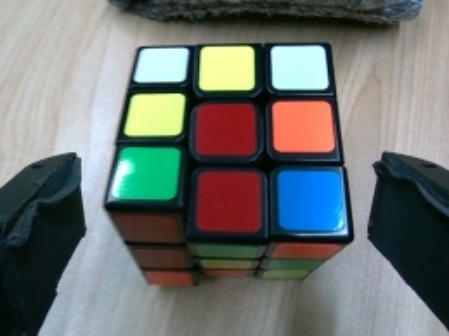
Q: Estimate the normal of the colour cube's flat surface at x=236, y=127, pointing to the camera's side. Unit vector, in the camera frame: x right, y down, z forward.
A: x=0.01, y=-0.46, z=-0.89
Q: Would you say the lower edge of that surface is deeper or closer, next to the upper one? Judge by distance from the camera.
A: closer
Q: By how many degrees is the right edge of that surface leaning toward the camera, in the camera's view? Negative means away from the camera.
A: -3
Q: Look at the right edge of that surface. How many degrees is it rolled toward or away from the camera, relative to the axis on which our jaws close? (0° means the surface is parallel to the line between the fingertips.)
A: 2° toward
